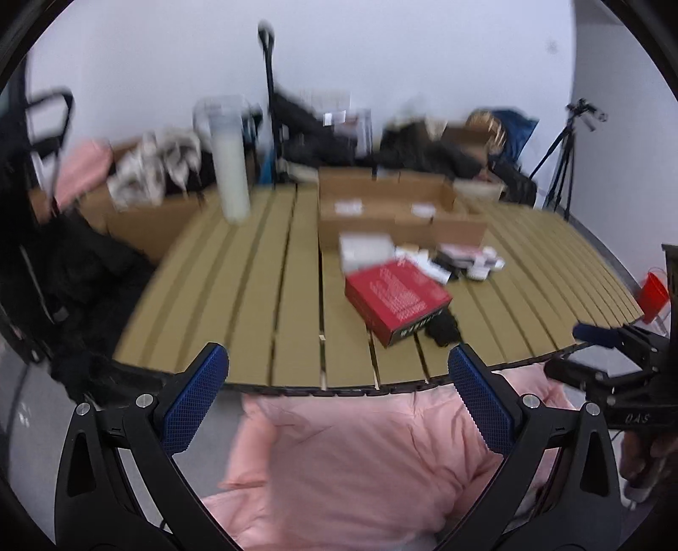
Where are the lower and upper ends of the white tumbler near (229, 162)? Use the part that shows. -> (239, 223) and (223, 102)
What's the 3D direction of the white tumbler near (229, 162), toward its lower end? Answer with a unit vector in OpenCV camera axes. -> (-0.04, 0.75, 0.66)
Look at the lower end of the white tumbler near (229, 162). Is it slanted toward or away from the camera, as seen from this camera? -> Away from the camera
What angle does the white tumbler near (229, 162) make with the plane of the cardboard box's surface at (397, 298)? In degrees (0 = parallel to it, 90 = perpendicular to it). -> 89°
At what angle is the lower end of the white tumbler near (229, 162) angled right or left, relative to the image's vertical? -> 7° right
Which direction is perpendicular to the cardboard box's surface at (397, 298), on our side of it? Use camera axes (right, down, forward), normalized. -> (0.02, -0.75, -0.67)
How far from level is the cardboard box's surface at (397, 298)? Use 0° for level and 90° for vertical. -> 1°
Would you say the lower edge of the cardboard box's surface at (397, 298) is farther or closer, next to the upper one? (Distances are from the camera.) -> Closer
